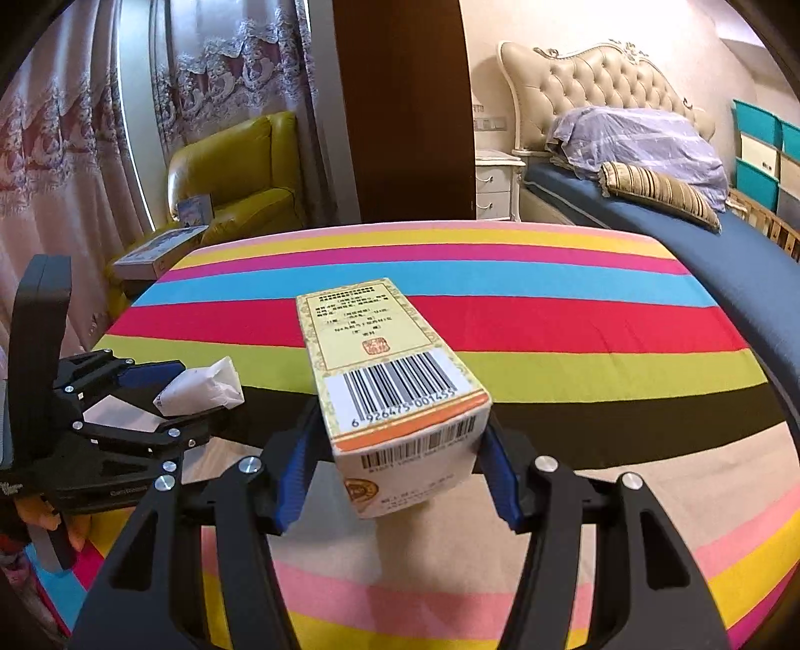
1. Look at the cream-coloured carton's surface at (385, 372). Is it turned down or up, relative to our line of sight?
Up.
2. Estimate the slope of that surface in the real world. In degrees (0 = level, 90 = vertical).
6 deg.
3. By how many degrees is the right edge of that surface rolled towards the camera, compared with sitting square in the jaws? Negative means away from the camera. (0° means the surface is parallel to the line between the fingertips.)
2
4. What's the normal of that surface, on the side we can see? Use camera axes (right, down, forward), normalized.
x=-0.03, y=-0.81, z=-0.58
